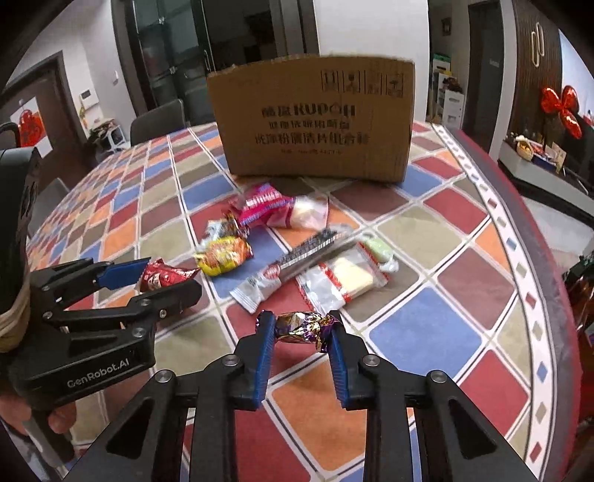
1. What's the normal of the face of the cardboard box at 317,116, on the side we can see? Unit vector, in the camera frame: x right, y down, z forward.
x=-0.23, y=0.71, z=-0.66
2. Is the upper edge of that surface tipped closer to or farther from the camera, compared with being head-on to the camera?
closer to the camera
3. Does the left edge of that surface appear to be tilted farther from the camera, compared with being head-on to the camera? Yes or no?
yes
